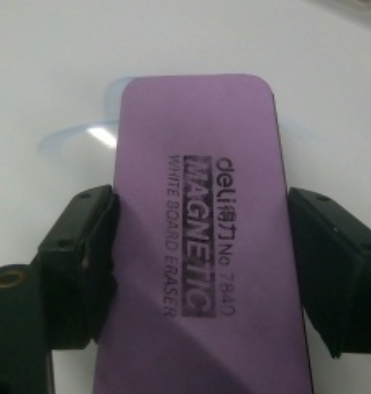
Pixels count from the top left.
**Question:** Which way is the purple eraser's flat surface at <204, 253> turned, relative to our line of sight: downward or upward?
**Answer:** up

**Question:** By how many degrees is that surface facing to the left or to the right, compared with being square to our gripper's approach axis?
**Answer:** left by 5 deg

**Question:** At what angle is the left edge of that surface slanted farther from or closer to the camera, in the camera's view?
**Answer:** closer by 3 deg

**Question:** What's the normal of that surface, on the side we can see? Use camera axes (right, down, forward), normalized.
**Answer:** (0.00, -0.38, -0.92)

